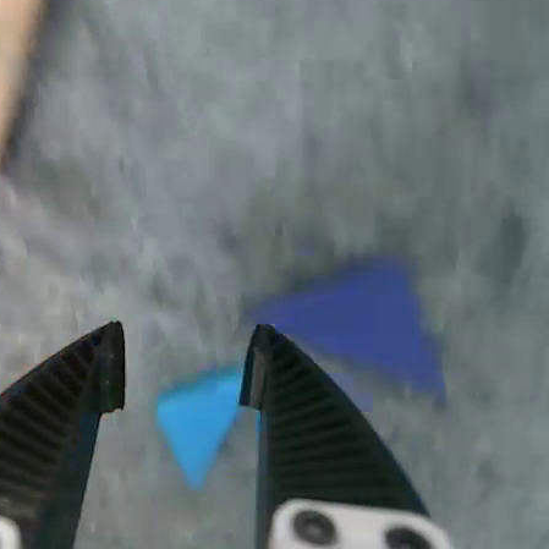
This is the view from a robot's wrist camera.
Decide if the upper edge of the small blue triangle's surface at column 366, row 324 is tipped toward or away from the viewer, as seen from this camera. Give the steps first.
Normal (right, down, forward): [0.22, 0.31, -0.92]
Result: toward

